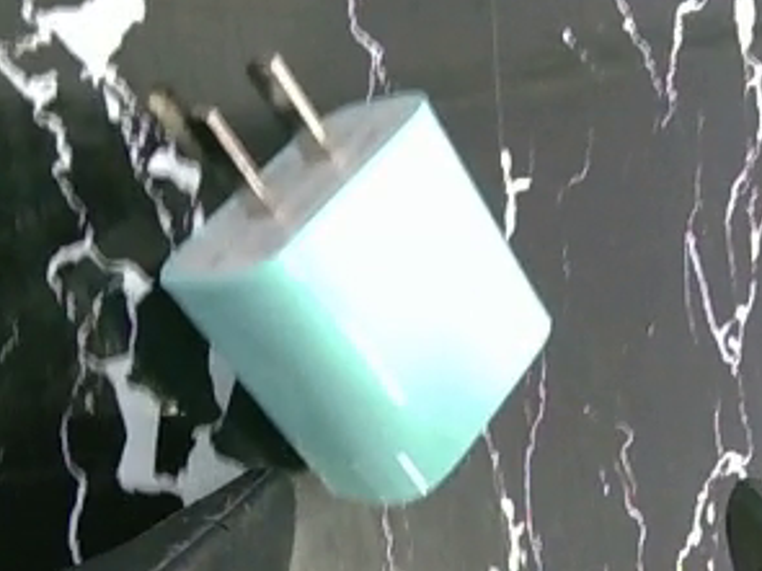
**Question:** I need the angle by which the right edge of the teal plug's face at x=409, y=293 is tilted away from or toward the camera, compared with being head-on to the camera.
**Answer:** Away by 40°.

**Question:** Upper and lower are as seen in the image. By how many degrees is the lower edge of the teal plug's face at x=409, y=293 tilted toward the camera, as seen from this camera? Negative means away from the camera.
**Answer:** -1

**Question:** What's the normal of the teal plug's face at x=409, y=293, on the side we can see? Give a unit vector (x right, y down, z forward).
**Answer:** x=0.62, y=0.00, z=-0.78

